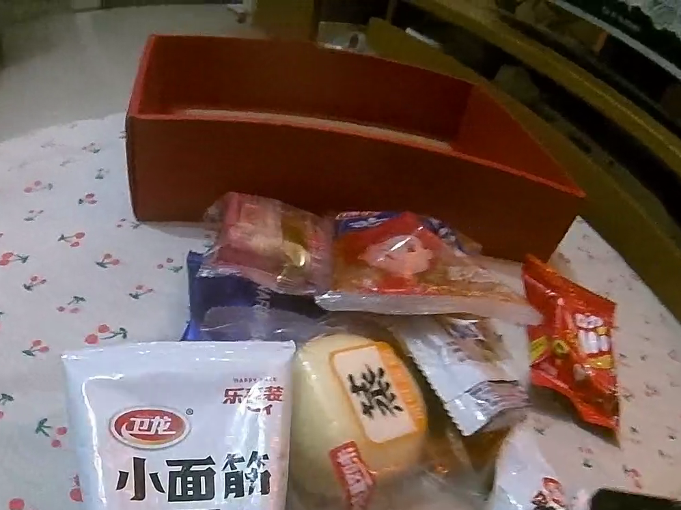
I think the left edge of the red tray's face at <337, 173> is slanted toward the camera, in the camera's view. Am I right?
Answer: Yes.
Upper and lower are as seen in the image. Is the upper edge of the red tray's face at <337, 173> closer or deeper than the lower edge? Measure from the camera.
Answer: Closer.
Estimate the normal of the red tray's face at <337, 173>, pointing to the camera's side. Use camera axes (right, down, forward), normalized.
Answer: [0.19, 0.64, -0.74]
